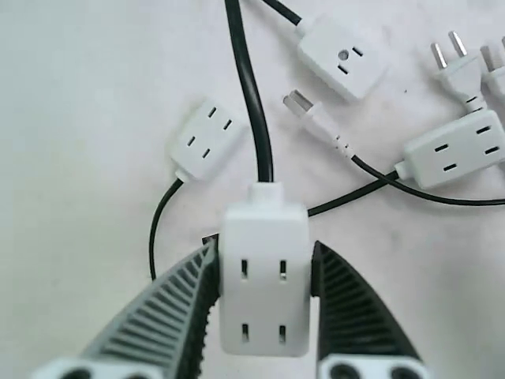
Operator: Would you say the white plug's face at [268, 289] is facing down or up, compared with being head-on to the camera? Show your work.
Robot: Normal (right, down, forward): [-0.09, 0.07, -0.99]
Result: Down
